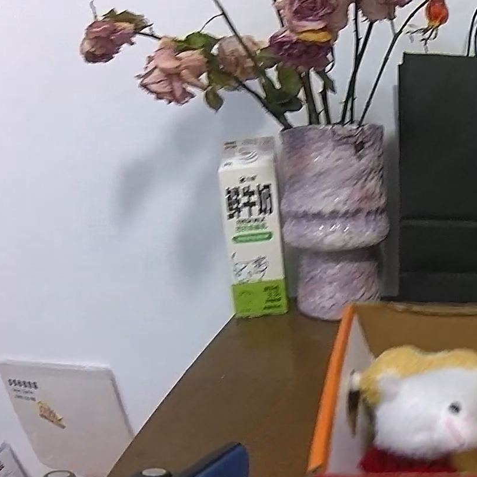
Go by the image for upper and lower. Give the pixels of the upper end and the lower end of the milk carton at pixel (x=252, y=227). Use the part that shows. (x=247, y=139) and (x=262, y=315)
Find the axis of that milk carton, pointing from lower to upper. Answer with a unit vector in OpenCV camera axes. x=-0.11, y=-0.98, z=-0.17
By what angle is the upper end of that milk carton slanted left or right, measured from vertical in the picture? 5° left
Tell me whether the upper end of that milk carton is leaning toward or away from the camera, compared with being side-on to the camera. toward
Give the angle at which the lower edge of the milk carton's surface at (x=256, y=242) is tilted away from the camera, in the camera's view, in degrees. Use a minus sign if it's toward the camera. 12
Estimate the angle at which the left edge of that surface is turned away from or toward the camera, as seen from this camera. 5° away
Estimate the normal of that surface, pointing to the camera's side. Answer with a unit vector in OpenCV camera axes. x=-0.13, y=0.19, z=-0.97
